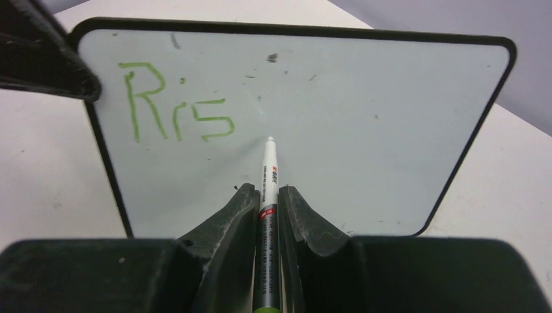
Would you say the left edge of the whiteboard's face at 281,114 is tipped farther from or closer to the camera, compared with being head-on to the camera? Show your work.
Normal (right, down, forward): x=0.15, y=0.56, z=-0.81
Result: closer
